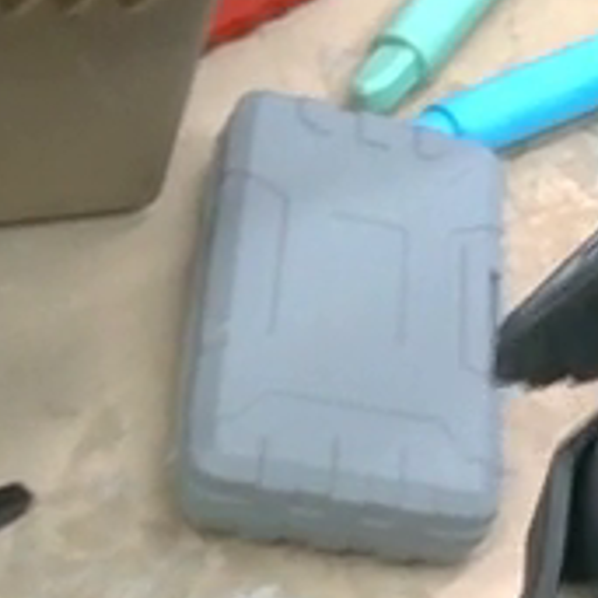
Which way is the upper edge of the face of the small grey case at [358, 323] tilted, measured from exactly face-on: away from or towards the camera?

Away from the camera.

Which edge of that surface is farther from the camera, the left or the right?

The right edge.

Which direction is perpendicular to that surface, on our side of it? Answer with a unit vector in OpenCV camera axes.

x=0.18, y=-0.60, z=-0.78

